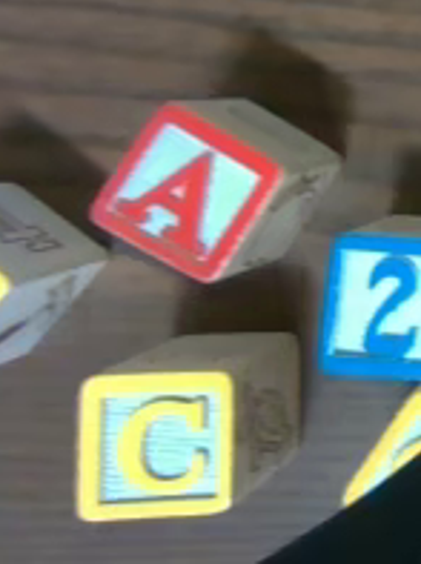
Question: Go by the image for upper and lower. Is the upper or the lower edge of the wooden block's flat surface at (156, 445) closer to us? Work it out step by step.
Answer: Normal (right, down, forward): x=-0.47, y=0.18, z=-0.87
Result: upper

